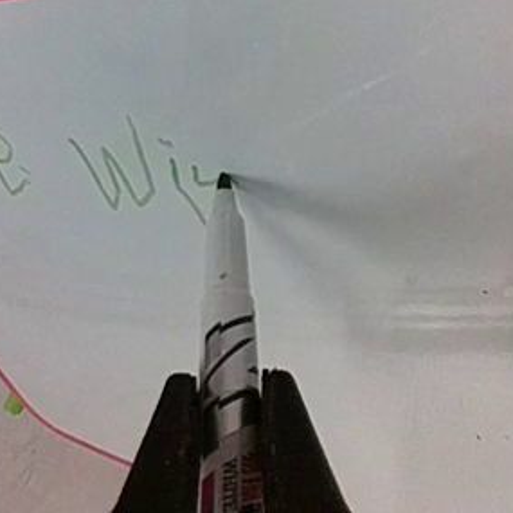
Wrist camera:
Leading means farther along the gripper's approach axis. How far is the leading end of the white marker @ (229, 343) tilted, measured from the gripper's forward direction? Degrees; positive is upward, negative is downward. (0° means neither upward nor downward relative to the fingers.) -5
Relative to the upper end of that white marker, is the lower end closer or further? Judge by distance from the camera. closer
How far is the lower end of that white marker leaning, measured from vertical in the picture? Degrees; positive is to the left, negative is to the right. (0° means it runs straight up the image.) -1
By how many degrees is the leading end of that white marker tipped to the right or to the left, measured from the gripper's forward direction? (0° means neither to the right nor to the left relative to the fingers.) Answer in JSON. {"direction": "left", "degrees": 1}
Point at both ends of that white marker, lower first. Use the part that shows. (232, 512) and (226, 173)
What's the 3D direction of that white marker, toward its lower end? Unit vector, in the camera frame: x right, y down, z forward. x=0.05, y=0.61, z=-0.79
